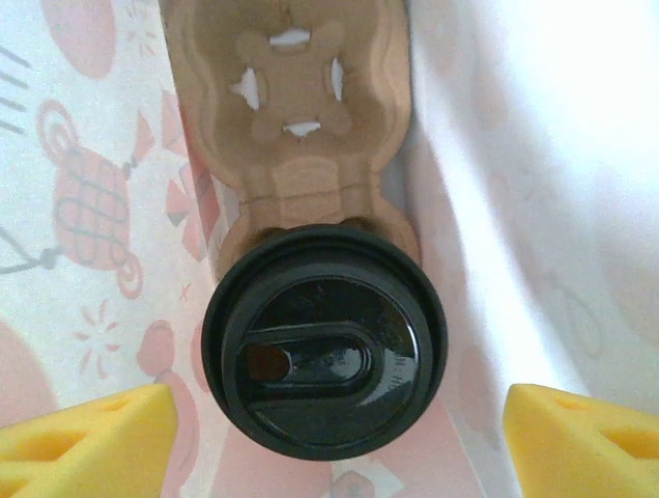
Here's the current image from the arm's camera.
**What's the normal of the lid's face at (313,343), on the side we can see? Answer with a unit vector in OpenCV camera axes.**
x=0.01, y=0.20, z=-0.98

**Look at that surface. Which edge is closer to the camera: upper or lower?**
Upper.

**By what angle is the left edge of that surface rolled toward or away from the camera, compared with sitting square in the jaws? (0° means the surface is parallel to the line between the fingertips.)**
Toward by 2°.

